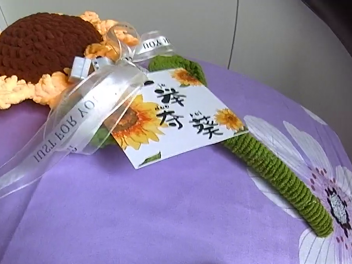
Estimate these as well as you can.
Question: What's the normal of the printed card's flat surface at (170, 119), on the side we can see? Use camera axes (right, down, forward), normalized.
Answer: (0.22, -0.68, -0.70)

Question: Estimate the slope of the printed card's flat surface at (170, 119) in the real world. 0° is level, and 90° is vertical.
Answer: 8°

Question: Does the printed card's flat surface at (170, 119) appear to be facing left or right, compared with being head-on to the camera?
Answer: right

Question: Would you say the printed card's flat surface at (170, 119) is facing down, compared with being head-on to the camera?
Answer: no

